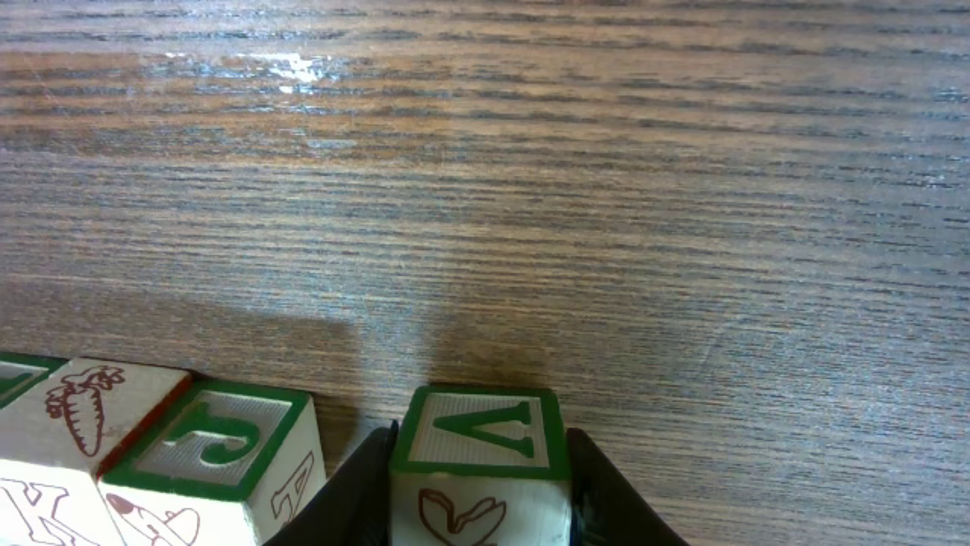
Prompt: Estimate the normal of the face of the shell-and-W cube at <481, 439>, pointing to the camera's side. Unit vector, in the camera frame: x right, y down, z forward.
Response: x=0.01, y=-0.96, z=-0.28

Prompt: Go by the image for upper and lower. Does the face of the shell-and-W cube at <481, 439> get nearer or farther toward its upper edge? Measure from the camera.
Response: farther

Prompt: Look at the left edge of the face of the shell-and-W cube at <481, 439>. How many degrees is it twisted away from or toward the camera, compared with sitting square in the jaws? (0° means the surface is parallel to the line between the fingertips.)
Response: 0°

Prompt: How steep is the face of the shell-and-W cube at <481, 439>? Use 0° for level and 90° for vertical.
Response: 80°

